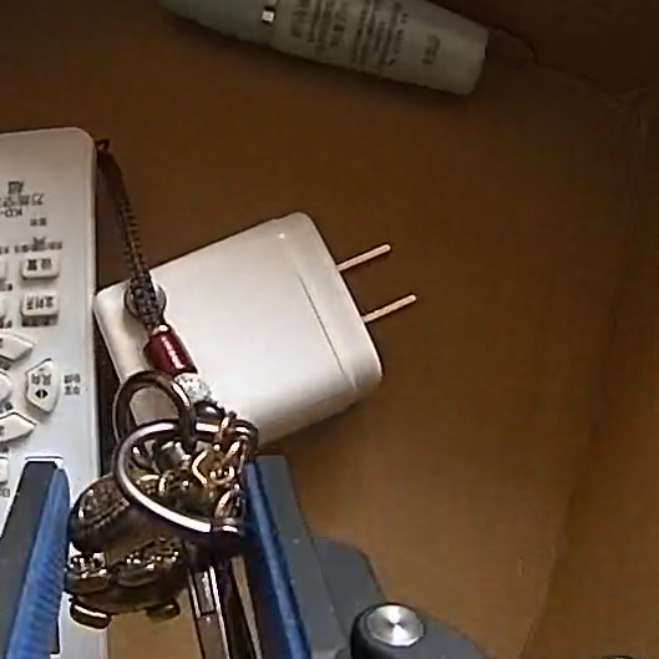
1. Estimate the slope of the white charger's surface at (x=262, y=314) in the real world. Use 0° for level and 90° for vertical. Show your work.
Normal (right, down, forward): (0.11, -0.21, -0.97)
Up: (0.12, -0.21, -0.97)
Result: 1°
